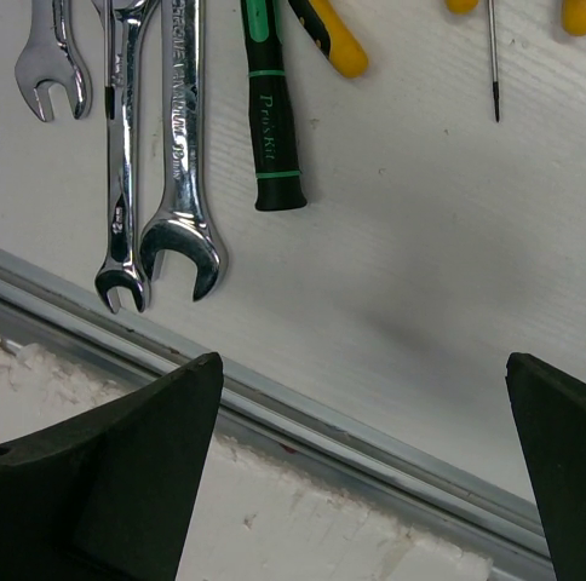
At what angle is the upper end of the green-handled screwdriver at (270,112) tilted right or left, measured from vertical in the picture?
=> 5° left
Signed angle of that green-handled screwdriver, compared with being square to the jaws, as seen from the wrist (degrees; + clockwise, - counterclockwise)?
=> -3
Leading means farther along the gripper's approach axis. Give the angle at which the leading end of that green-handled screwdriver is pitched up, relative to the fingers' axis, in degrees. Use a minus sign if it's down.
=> 57
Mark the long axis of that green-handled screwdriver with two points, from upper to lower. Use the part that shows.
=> (260,0) and (279,210)
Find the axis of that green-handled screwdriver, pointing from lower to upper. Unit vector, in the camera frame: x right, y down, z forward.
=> [-0.09, -0.97, -0.24]
